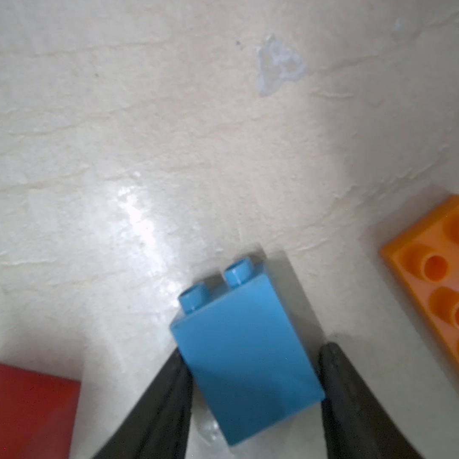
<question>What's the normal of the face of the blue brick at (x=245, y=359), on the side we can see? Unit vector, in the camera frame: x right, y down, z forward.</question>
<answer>(-0.13, 0.13, -0.98)</answer>
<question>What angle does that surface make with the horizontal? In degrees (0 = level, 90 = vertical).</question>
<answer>2 degrees</answer>
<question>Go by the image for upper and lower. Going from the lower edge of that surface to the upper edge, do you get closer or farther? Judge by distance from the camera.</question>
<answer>closer</answer>
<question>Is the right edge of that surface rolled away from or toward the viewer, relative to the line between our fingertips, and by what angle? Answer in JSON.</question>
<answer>{"direction": "toward", "degrees": 2}</answer>
